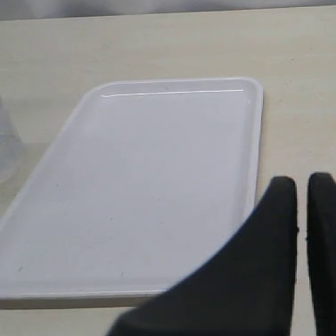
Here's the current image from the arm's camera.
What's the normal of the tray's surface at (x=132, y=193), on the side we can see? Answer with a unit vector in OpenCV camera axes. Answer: [-0.20, -0.73, -0.65]
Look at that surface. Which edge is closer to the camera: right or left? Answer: the right edge
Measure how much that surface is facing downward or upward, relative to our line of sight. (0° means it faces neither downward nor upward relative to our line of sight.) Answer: 46° upward
